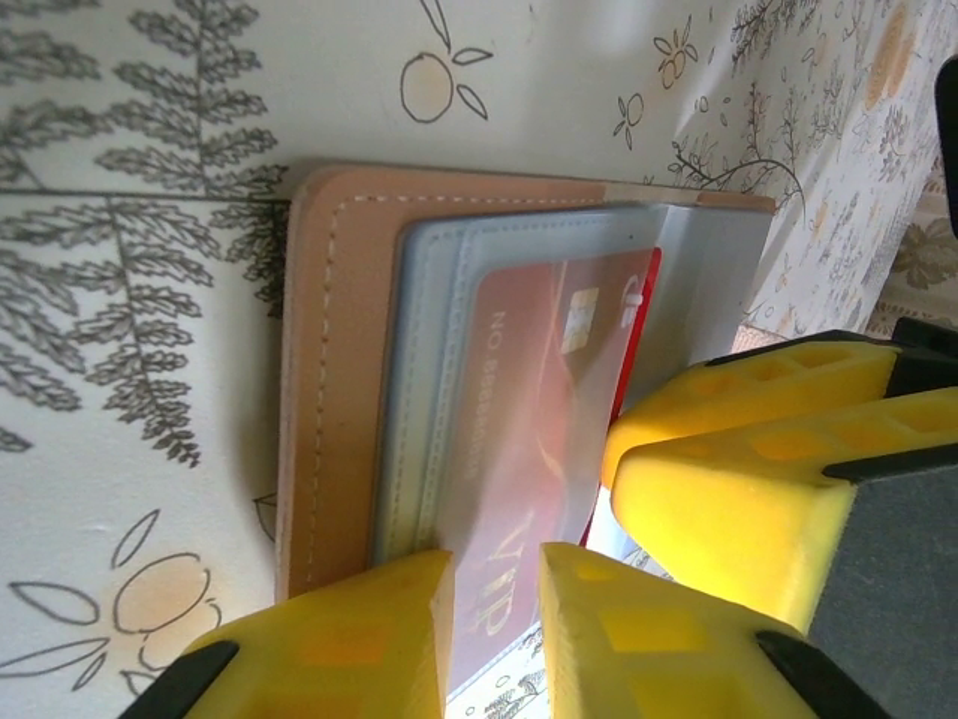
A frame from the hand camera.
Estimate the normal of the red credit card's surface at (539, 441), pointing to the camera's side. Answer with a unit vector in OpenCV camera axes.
[0.72, 0.35, -0.60]
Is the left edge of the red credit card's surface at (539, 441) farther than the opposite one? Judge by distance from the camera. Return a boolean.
false
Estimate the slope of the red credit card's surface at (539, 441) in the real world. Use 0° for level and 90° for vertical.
1°
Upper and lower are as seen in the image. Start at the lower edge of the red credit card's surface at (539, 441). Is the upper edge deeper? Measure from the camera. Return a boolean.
false
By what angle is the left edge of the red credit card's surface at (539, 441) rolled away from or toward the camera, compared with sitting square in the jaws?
47° toward
